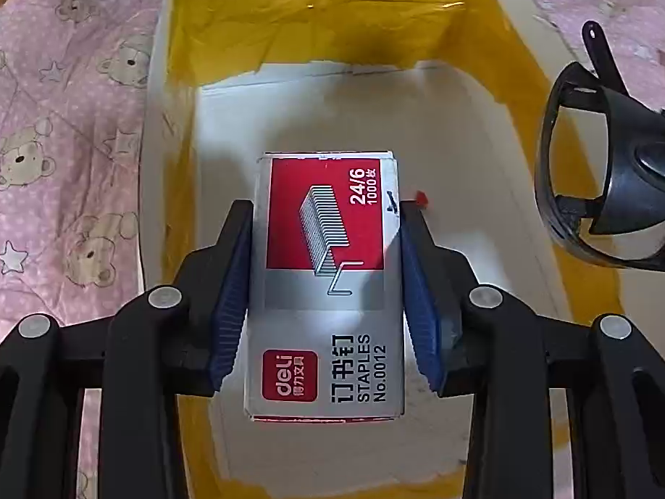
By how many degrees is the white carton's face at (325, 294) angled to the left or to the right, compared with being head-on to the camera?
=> 0 degrees
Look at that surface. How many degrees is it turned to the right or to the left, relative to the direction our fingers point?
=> 2 degrees left
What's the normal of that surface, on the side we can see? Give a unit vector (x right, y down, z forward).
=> (0.01, -0.18, -0.98)
